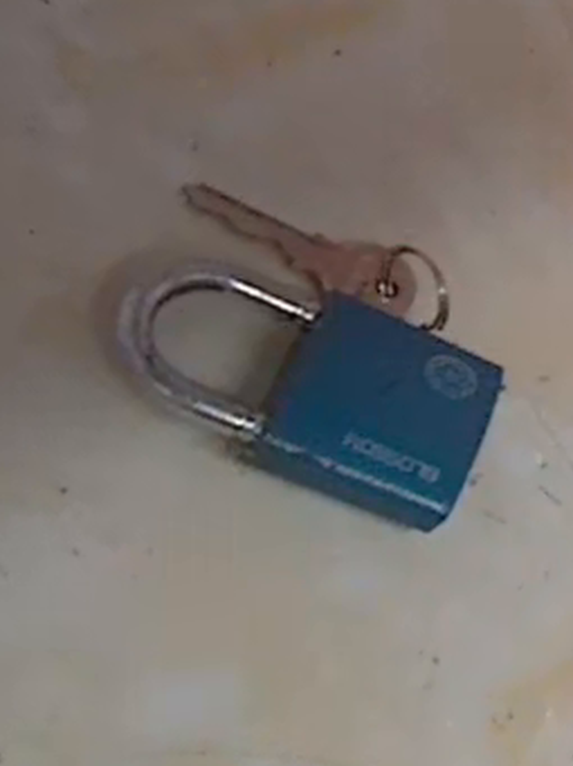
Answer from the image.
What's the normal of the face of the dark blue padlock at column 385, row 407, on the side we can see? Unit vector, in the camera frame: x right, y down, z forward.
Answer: [0.35, -0.43, -0.83]
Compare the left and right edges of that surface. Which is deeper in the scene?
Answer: the right edge
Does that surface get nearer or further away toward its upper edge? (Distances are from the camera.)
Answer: further away
